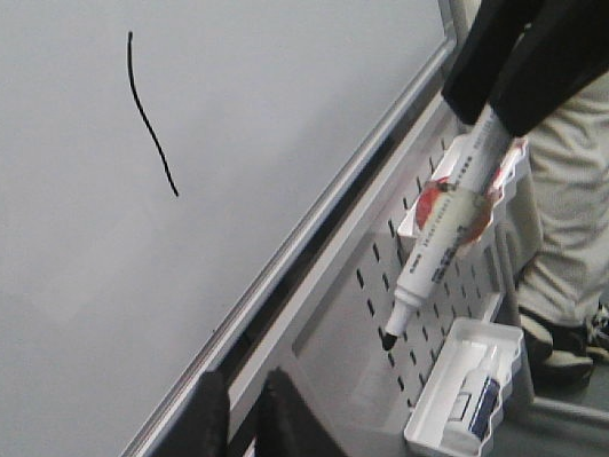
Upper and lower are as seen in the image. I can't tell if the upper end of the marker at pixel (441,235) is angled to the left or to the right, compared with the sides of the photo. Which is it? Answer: right
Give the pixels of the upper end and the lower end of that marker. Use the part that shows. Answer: (504,111) and (383,349)
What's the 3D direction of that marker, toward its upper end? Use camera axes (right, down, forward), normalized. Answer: [0.39, -0.90, -0.16]
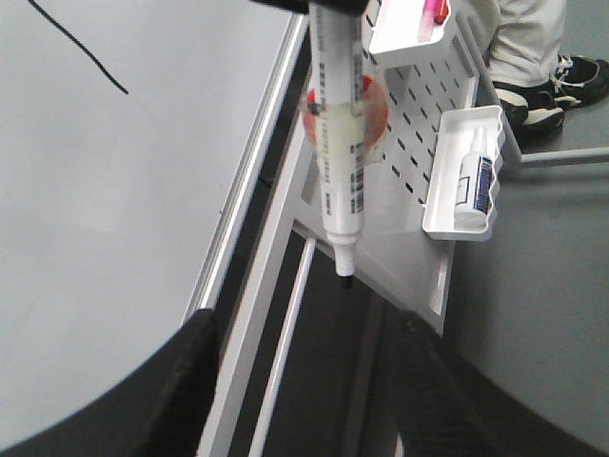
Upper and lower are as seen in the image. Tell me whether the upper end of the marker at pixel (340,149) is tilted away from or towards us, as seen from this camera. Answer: towards
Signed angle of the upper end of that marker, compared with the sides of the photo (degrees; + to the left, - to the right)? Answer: 2
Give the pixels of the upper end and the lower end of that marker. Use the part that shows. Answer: (335,1) and (345,286)
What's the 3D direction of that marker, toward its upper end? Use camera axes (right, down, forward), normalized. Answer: [-0.07, -0.85, -0.52]
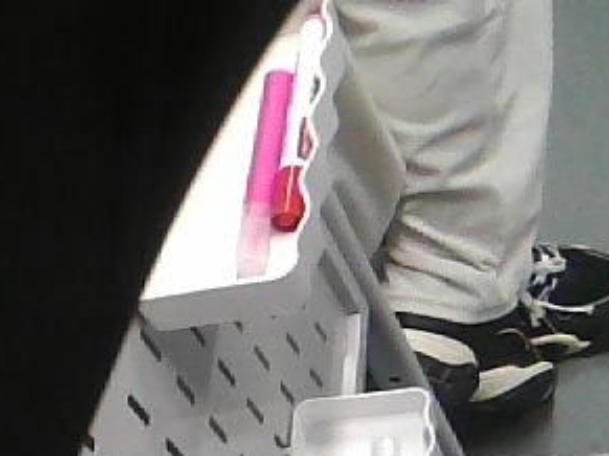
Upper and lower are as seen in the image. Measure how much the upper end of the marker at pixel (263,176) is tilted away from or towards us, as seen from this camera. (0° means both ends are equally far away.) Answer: 42 degrees away
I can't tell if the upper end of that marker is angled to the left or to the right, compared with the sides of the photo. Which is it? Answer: right
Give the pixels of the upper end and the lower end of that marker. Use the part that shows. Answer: (280,69) and (246,277)
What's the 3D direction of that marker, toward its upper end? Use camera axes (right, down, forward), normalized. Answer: [0.08, -0.77, 0.64]
